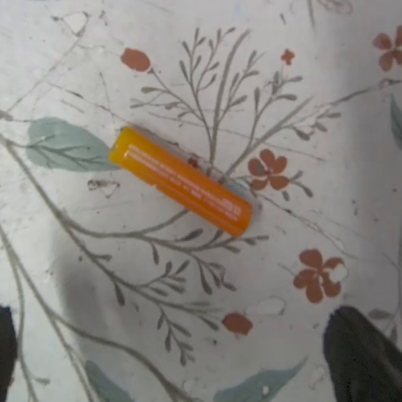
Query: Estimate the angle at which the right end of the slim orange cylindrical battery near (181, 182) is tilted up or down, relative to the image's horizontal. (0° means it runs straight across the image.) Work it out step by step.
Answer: Ends: right (248, 226); left (116, 140)
Result: 33 degrees down
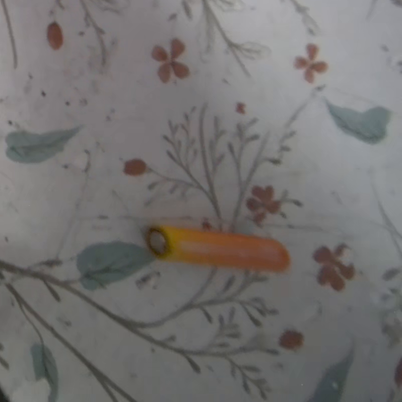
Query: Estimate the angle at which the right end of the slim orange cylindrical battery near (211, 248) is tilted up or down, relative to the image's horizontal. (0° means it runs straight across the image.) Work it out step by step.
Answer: Ends: right (289, 259); left (146, 240)
Result: 7 degrees down
